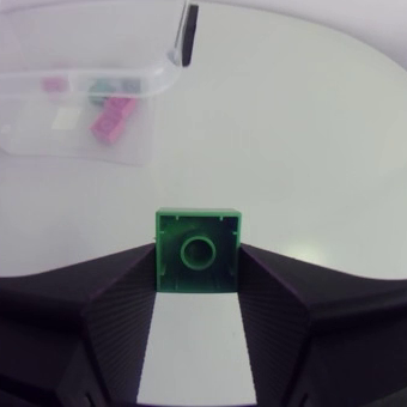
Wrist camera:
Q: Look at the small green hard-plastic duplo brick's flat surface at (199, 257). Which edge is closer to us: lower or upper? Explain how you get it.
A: Normal (right, down, forward): [0.06, 0.11, -0.99]
Result: upper
